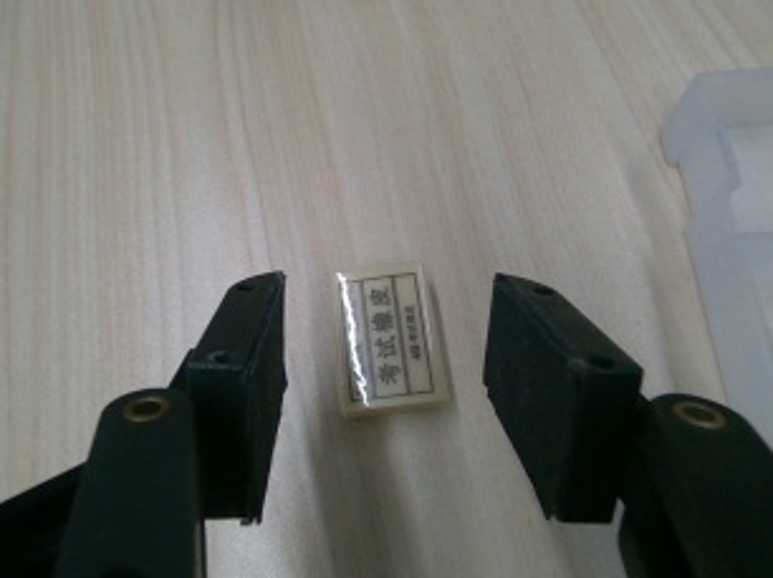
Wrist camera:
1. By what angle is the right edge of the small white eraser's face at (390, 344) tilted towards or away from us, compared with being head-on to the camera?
1 degree towards us.
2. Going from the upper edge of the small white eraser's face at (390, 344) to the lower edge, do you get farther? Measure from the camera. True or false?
False.
